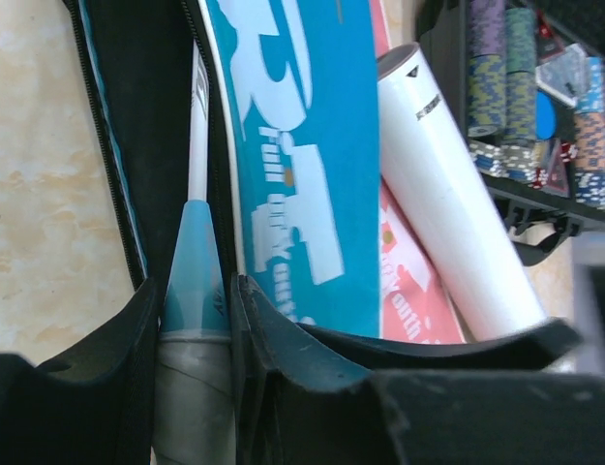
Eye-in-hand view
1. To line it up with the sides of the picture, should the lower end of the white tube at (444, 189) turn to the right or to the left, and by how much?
Turn it 25 deg left.
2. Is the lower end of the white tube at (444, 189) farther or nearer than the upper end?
Farther.
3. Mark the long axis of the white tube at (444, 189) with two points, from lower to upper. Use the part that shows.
(511, 334) and (381, 55)
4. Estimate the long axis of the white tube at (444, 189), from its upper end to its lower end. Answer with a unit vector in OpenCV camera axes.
x=0.47, y=0.75, z=0.47
